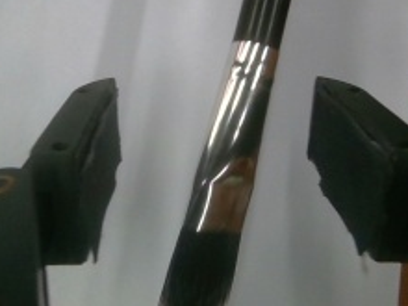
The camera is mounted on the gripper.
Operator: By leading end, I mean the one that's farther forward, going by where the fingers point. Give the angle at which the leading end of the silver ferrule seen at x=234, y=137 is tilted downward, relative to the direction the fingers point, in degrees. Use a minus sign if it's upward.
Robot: -64
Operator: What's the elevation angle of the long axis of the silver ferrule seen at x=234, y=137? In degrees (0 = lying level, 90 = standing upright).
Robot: 9 degrees.
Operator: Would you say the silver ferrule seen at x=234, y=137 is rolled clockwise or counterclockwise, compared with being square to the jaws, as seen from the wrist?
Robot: CW.
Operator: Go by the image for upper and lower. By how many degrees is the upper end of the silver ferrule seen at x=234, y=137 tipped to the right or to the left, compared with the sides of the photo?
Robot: 13 degrees right.
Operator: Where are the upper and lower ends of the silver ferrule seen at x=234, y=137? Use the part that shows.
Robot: x=257, y=42 and x=211, y=235
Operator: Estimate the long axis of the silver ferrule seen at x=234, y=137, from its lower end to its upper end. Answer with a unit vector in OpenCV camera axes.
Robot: [0.25, -0.97, -0.01]
